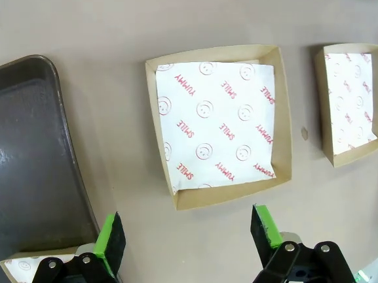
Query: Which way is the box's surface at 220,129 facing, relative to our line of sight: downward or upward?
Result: Downward.
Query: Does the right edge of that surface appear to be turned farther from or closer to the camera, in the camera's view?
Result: Farther from the camera.
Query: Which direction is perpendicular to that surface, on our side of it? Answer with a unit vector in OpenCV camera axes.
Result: x=0.17, y=0.20, z=-0.97
